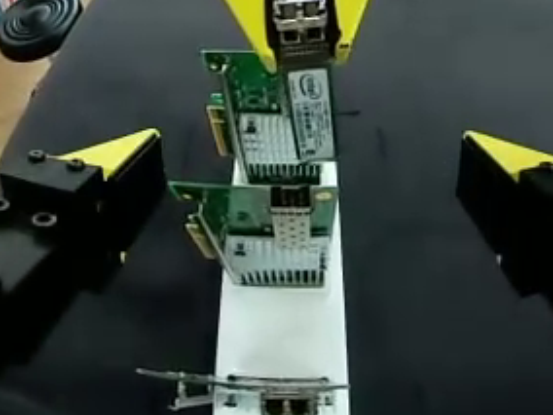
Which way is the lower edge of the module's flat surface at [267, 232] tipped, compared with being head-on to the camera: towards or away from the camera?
away
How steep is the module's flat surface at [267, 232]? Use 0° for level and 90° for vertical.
87°
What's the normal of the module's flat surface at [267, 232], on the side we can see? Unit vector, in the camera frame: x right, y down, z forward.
x=-0.03, y=0.88, z=-0.48
